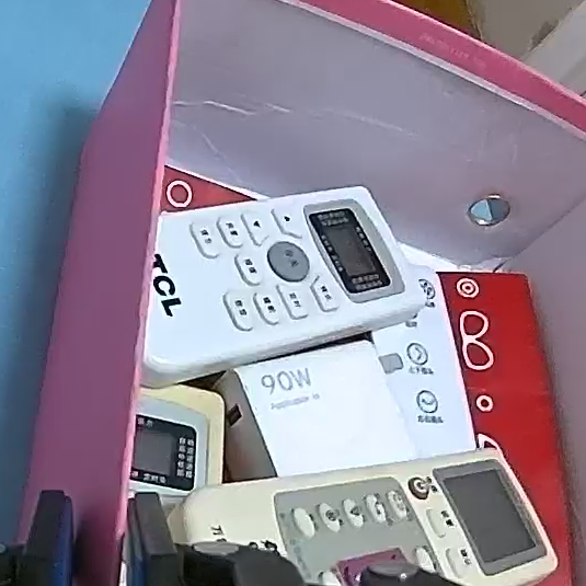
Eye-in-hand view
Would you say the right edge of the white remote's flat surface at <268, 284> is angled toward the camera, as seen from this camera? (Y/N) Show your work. Normal (right, down, forward): (0.44, -0.36, -0.83)
Result: N
